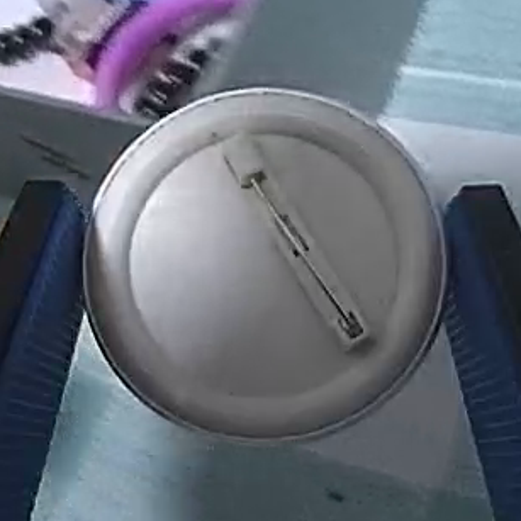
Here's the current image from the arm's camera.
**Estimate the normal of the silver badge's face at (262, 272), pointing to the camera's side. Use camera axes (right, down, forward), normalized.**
[-0.08, -0.17, -0.98]

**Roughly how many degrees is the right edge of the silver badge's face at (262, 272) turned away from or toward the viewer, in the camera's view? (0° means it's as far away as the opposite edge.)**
4 deg toward the viewer

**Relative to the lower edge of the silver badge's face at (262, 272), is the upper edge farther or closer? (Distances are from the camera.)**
farther

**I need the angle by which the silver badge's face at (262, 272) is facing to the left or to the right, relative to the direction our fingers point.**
6 deg to the left

